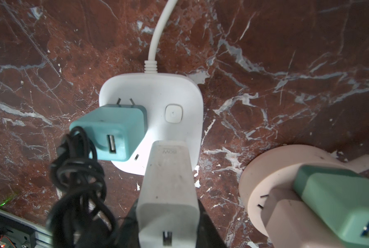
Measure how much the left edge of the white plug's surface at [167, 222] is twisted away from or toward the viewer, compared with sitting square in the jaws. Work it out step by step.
Normal (right, down, forward): [0.09, 0.35, -0.93]
Line between the fingertips: [0.99, 0.00, 0.14]
Result: 2 degrees away
